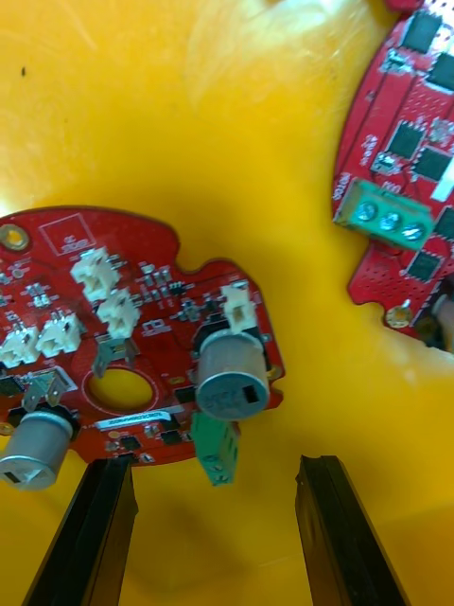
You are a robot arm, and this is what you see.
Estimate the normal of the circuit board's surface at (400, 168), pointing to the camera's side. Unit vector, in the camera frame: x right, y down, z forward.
x=-0.17, y=0.40, z=-0.90

